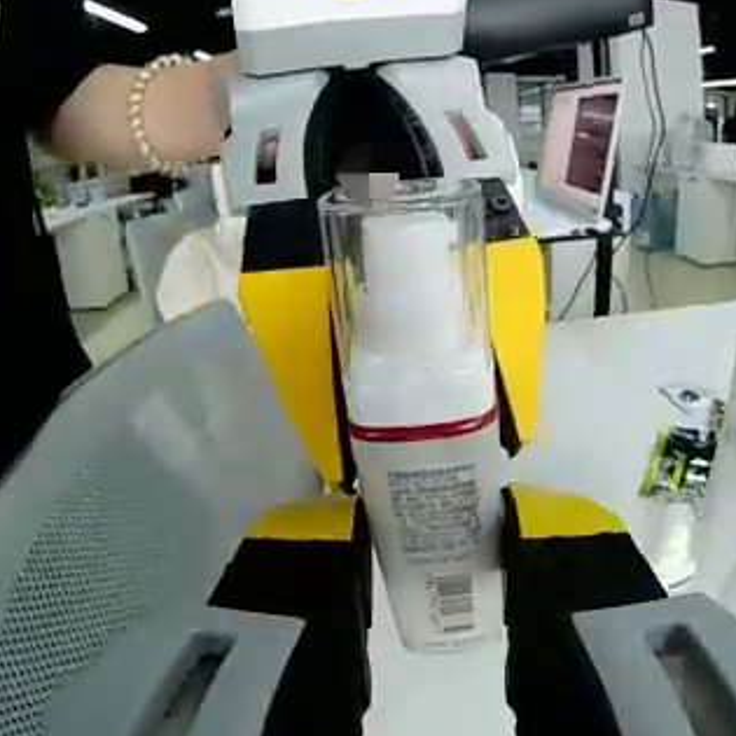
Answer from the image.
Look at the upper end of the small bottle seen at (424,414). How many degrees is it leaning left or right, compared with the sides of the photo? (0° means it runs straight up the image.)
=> 5° left
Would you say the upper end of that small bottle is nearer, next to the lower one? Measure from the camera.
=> Yes
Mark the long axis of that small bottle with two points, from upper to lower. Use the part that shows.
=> (404,175) and (448,649)
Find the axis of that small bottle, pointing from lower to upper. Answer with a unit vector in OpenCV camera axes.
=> (-0.11, -0.94, -0.33)
